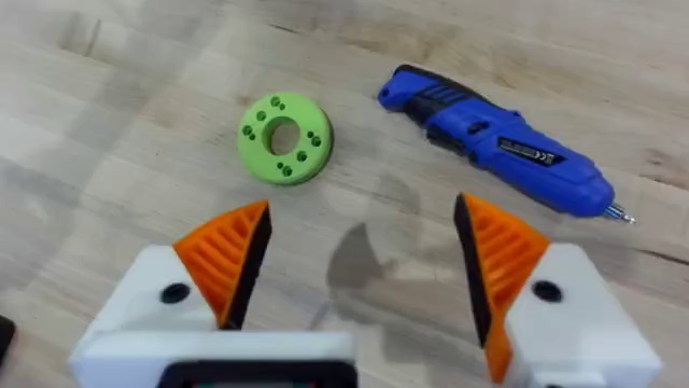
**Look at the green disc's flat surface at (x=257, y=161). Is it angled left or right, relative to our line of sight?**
Left.

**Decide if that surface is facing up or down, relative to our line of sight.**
Up.

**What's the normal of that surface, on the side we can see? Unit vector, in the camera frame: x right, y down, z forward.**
x=-0.17, y=-0.12, z=-0.98

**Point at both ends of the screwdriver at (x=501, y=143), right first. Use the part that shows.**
(x=635, y=222) and (x=388, y=77)

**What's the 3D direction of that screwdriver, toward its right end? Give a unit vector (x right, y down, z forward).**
x=0.79, y=0.55, z=-0.26

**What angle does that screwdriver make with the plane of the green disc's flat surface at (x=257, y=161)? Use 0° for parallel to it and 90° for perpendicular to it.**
3 degrees.

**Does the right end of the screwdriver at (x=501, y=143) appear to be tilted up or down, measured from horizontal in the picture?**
Down.

